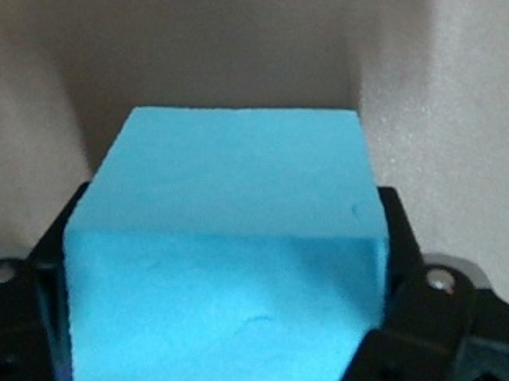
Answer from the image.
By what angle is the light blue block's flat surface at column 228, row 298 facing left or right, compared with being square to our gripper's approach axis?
0 degrees.
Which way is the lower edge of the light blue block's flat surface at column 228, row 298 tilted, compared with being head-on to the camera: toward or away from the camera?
Away from the camera.
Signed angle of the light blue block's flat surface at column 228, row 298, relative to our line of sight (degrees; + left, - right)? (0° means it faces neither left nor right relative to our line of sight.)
5
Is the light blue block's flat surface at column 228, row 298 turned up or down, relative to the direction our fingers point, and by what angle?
Down by 3 degrees.
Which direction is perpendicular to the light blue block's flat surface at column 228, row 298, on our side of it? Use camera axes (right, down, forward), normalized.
x=-0.04, y=0.42, z=-0.91
